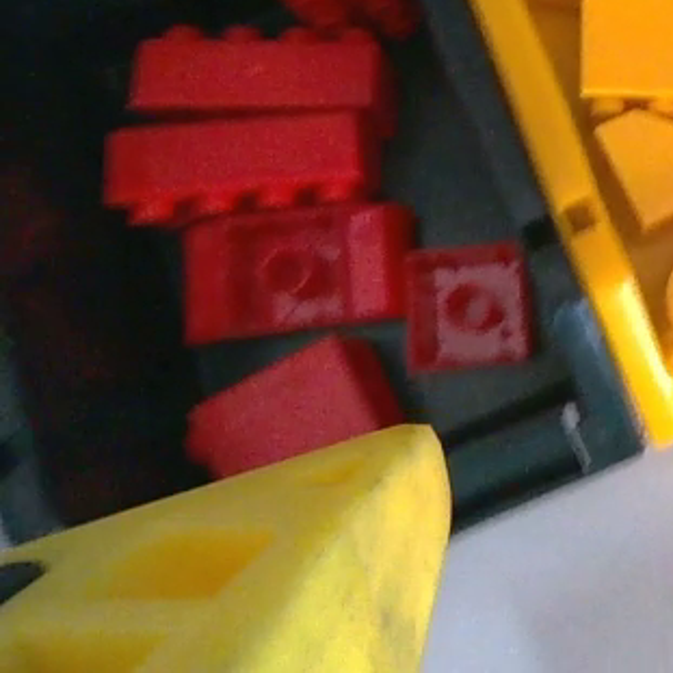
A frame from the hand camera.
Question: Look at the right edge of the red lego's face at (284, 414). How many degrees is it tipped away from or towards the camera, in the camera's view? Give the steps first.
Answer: Normal (right, down, forward): x=-0.27, y=-0.09, z=-0.96
Result: 18 deg towards

